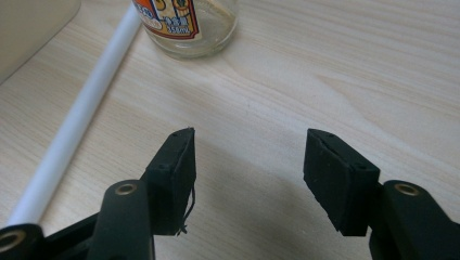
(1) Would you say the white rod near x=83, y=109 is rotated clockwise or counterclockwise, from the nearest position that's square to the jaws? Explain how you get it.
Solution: Ends: upper x=138, y=10; lower x=19, y=226
Axis, lower to upper (right, down, forward): [0.18, -0.88, 0.44]
Fingers: [-0.01, -0.31, 0.95]
Result: clockwise
